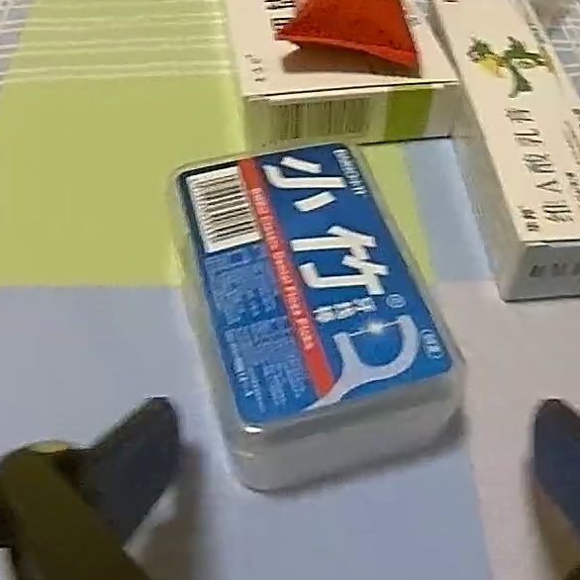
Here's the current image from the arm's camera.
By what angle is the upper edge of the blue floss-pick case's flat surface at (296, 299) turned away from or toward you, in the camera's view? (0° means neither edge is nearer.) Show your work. Normal (right, down, forward): x=-0.04, y=-0.57, z=-0.82
Result: away by 34 degrees
